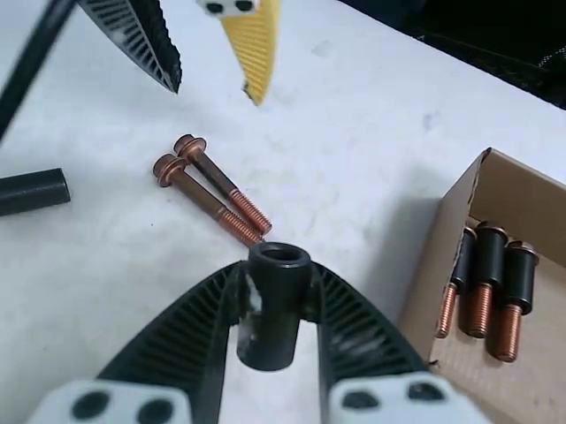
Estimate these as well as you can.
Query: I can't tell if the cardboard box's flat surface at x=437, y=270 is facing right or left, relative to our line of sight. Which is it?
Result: Left
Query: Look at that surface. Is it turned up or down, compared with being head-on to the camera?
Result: Up
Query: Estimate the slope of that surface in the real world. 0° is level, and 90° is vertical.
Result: 89 degrees
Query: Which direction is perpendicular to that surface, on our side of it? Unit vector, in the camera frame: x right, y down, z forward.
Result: (-0.86, -0.50, 0.13)
